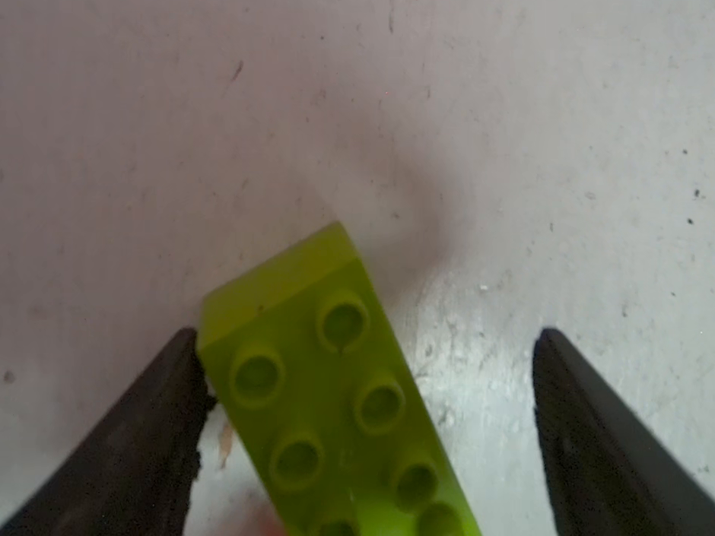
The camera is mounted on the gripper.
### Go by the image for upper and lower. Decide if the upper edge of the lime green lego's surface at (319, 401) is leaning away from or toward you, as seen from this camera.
Toward

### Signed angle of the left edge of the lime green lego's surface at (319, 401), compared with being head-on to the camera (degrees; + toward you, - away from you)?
11

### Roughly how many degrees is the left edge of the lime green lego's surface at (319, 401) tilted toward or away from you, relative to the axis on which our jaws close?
Toward by 13 deg

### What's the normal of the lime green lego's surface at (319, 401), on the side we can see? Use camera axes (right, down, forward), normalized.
x=0.23, y=0.34, z=-0.91

